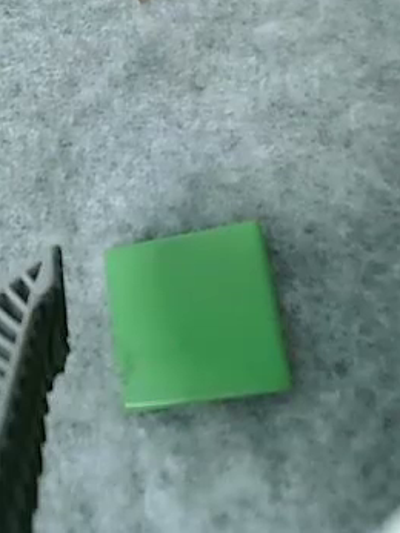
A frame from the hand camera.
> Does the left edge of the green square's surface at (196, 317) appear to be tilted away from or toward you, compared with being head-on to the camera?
away from me
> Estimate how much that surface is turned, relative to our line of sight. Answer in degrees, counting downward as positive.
-2
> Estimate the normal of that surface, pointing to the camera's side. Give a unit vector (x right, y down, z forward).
[-0.21, -0.10, -0.97]
